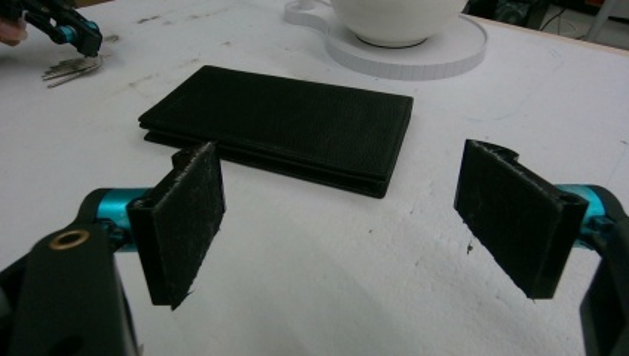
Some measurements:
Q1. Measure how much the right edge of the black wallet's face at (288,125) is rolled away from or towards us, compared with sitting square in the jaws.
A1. towards us by 3°

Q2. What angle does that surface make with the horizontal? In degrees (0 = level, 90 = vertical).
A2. 2°

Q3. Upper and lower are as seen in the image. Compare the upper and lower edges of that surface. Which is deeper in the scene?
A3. the upper edge

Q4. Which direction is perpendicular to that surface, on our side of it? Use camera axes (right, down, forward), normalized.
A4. [-0.05, -0.69, -0.72]

